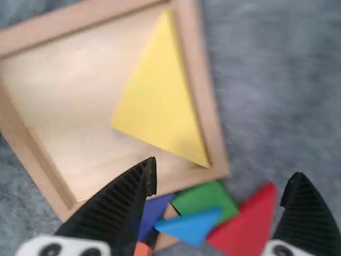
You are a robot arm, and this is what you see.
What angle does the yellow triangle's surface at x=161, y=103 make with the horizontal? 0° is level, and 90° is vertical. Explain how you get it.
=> Normal (right, down, forward): x=0.00, y=0.34, z=-0.94
Up: x=0.04, y=0.39, z=-0.92
Result: 4°.
